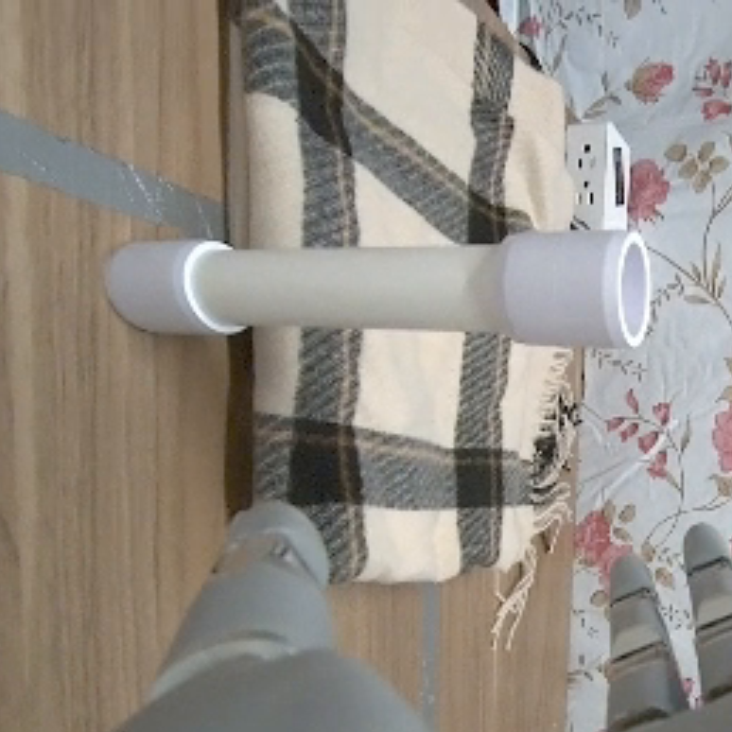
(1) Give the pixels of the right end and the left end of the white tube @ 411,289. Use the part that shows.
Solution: 648,287 and 109,292
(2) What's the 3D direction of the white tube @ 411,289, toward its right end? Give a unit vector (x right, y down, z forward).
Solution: x=0.73, y=0.00, z=-0.68
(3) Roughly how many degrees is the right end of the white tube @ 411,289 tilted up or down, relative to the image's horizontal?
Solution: 0 degrees
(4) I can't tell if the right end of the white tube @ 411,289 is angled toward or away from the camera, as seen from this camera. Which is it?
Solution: toward
